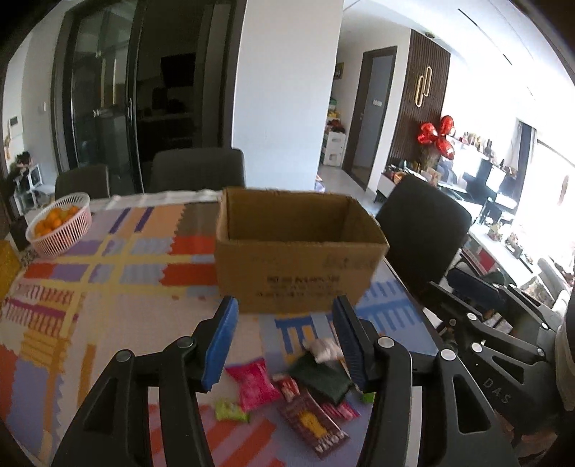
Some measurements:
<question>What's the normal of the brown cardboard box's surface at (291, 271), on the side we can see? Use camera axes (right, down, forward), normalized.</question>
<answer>(0.11, 0.60, -0.79)</answer>
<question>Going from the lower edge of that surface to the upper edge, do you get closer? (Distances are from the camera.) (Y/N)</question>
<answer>Y</answer>
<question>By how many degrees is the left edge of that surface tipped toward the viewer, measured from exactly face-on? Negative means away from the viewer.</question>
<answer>10</answer>
